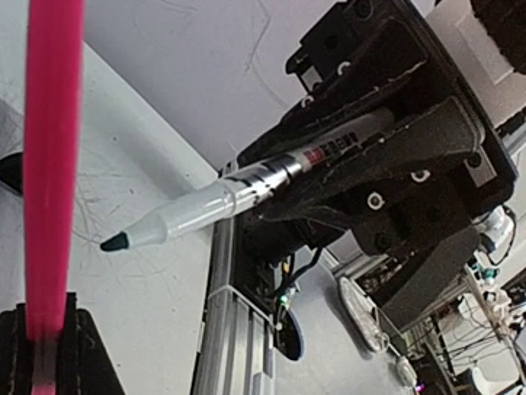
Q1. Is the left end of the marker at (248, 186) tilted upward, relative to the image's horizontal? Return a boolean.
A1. False

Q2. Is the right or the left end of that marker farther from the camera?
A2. Right

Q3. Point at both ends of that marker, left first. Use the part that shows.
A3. (102, 251) and (389, 110)

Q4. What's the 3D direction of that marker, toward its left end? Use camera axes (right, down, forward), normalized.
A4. (-0.64, 0.32, -0.70)

